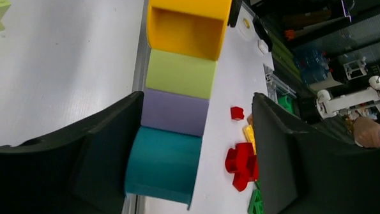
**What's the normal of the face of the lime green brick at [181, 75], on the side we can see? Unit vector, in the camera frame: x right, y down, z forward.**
[-0.03, 0.31, -0.95]

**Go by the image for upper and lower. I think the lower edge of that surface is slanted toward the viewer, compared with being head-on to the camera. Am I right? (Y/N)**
N

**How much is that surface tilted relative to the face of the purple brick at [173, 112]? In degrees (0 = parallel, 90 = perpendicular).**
1 deg

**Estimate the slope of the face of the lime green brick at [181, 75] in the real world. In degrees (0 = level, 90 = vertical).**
59 deg

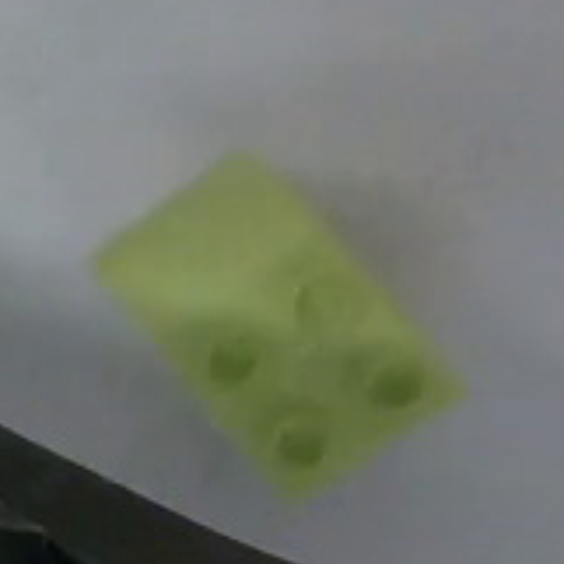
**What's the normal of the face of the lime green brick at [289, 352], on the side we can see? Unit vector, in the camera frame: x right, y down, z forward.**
[0.11, 0.06, -0.99]

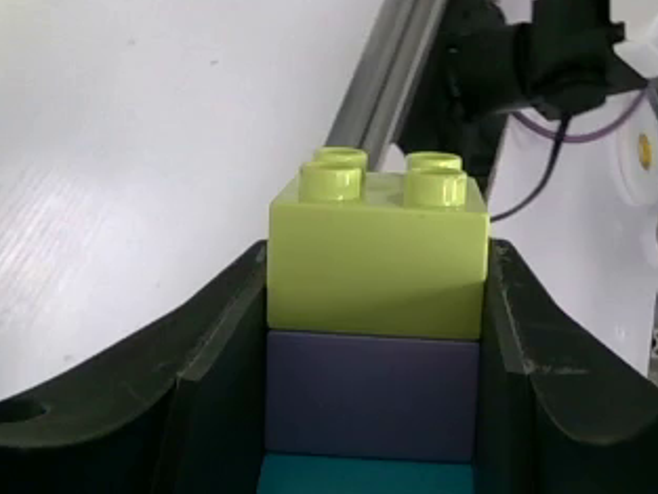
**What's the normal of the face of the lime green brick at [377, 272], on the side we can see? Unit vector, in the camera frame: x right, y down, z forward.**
[-0.12, 0.17, -0.98]

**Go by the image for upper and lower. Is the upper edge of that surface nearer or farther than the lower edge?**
nearer

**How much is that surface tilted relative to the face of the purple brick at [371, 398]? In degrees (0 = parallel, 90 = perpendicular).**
2 deg

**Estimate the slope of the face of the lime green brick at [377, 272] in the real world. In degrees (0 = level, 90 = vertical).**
58 deg

